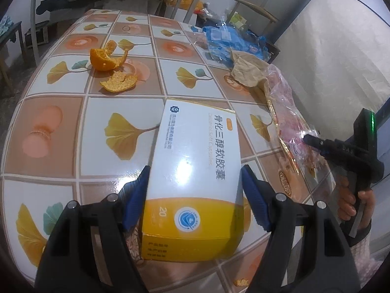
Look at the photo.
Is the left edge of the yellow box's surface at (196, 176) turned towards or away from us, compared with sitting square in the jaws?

Towards.

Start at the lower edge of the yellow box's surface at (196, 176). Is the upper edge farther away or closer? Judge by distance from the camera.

Farther away.

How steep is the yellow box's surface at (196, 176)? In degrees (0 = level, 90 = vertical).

9 degrees.

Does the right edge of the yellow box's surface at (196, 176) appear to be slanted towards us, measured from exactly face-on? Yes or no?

No.

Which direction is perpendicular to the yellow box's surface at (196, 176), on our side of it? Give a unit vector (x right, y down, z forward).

[0.23, -0.49, -0.84]

